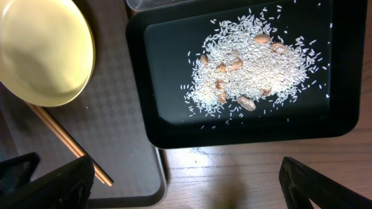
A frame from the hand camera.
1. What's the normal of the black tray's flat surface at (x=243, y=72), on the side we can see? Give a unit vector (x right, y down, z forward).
(-0.13, 0.27, -0.95)
